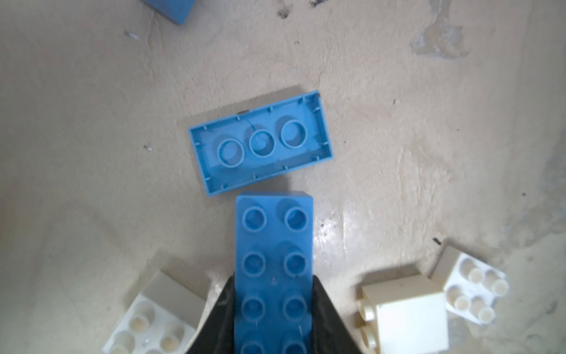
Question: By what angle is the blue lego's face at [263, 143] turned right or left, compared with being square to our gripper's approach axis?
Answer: right by 5°

